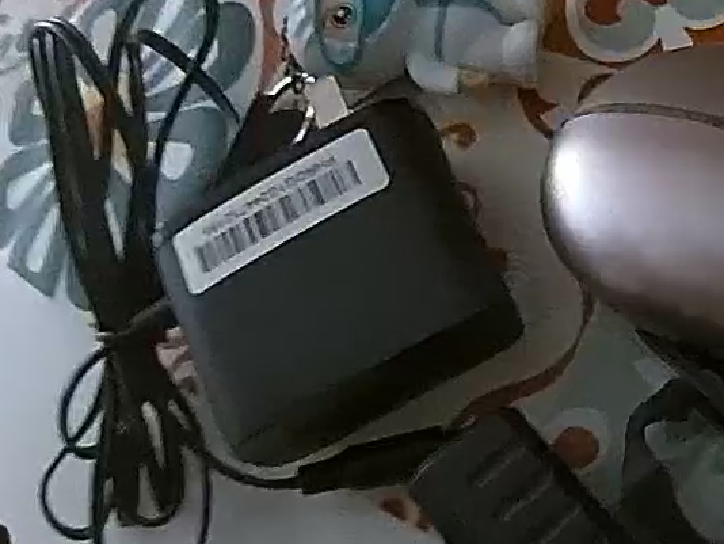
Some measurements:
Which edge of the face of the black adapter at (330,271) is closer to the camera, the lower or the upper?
lower
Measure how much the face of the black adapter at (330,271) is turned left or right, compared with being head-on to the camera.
20 deg left
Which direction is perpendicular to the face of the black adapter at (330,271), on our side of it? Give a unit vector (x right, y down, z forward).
x=-0.29, y=-0.26, z=-0.92
